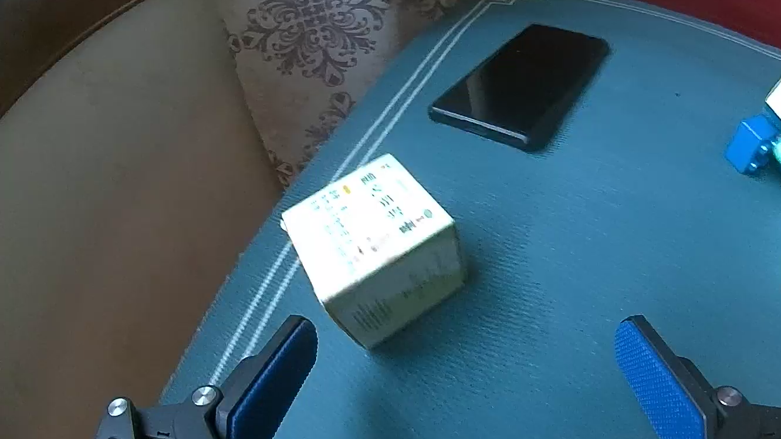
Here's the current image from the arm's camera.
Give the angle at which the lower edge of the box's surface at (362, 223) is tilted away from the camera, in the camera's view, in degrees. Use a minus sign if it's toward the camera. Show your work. Normal (right, down, forward): (-0.22, -0.57, -0.79)
Result: -36
